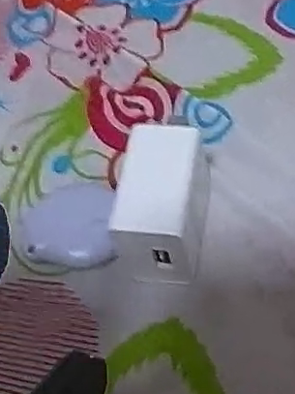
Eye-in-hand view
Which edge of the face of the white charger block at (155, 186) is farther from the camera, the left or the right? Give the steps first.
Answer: Normal (right, down, forward): x=-0.18, y=-0.52, z=-0.83
Result: left
